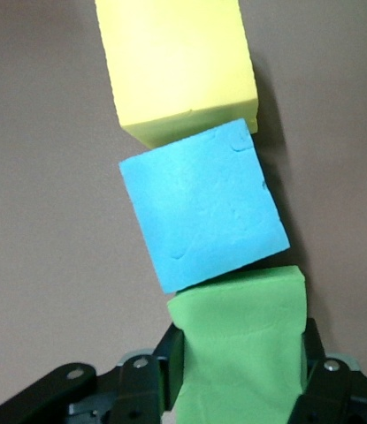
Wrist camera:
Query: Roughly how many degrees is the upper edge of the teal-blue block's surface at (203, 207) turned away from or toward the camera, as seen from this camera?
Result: away from the camera by 3°
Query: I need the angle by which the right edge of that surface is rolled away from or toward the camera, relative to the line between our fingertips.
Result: away from the camera by 3°
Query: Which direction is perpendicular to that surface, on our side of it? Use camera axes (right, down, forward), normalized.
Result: x=-0.19, y=-0.04, z=-0.98
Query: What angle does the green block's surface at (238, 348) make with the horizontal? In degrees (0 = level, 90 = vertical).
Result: 2°
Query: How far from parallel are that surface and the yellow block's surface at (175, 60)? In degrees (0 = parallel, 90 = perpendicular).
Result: 3°
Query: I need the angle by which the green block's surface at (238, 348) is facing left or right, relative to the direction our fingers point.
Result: right by 2°
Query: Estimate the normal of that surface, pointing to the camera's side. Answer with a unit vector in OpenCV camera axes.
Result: x=-0.20, y=-0.08, z=-0.98
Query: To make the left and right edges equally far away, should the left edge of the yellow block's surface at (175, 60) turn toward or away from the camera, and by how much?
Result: turn it toward the camera by 12°
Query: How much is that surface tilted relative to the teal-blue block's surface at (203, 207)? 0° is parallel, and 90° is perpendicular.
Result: 1°
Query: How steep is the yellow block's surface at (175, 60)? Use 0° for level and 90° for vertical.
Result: 1°
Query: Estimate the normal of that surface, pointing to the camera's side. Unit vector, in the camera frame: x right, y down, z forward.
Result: x=-0.19, y=-0.03, z=-0.98
